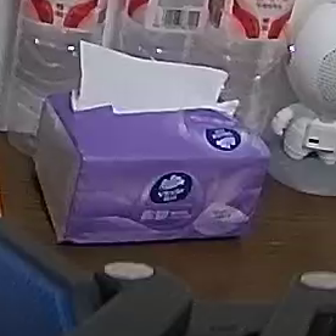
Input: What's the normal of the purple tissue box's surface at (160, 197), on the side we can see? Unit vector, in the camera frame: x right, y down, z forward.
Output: [0.34, 0.49, -0.81]
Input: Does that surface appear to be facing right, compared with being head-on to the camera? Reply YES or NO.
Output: YES
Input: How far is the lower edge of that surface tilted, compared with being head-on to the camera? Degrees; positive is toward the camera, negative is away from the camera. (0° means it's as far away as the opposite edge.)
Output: -33
